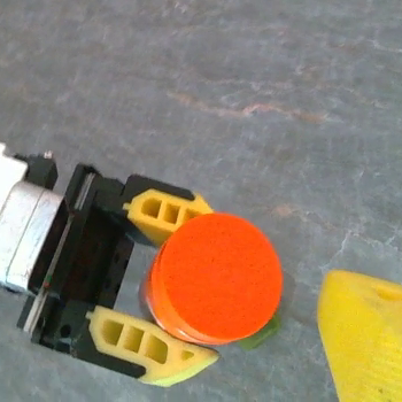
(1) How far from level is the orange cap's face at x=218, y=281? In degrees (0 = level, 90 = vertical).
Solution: 30 degrees
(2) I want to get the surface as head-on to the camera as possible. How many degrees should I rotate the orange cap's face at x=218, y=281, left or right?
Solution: Turn it left by 17 degrees
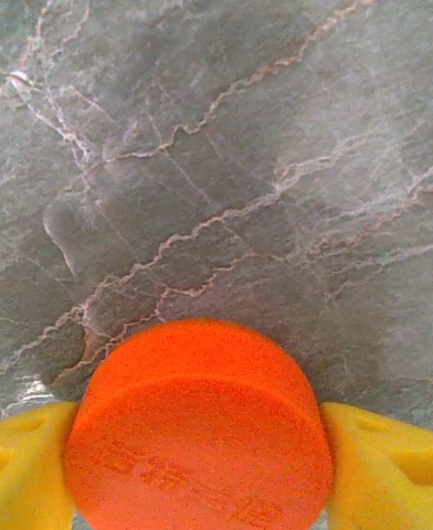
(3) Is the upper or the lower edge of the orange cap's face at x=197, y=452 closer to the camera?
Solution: Upper
